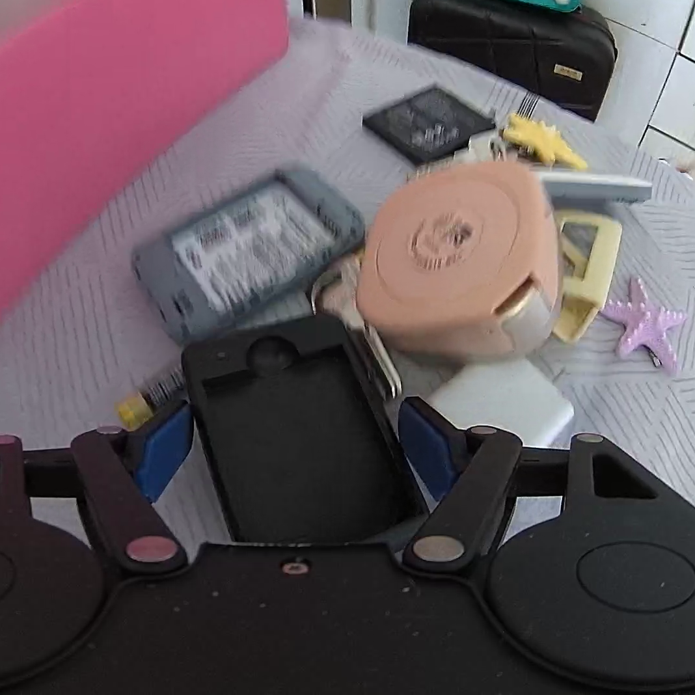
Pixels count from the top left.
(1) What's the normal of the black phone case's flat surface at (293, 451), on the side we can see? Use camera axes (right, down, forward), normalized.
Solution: x=0.09, y=-0.45, z=-0.89
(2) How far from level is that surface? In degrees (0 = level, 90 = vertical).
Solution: 3°
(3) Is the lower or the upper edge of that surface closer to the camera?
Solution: lower
